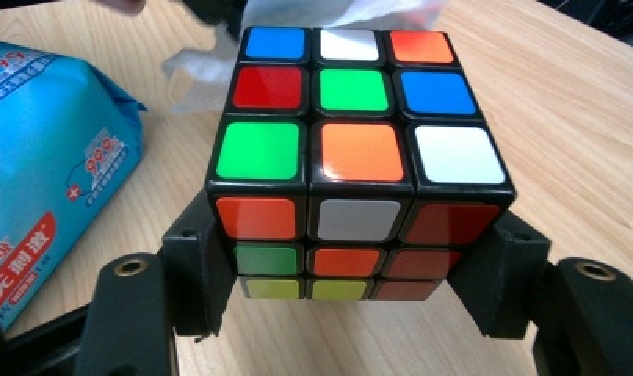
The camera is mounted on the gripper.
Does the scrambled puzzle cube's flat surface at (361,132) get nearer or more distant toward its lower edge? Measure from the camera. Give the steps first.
Normal (right, down, forward): (0.00, -0.58, -0.81)
Result: nearer
